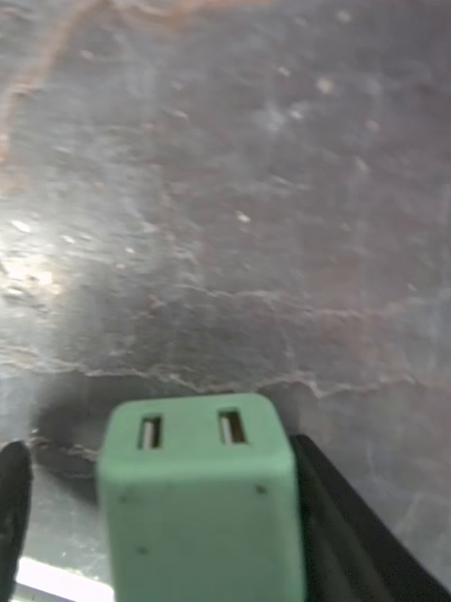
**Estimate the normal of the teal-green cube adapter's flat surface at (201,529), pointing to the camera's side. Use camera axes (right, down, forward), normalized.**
[0.16, 0.23, -0.96]

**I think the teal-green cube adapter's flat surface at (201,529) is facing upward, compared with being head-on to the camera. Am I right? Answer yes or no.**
no

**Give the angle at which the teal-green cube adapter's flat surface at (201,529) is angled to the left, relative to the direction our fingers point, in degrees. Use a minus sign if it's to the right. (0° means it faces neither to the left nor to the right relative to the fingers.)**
2

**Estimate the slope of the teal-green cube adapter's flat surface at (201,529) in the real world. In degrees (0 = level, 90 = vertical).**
7°

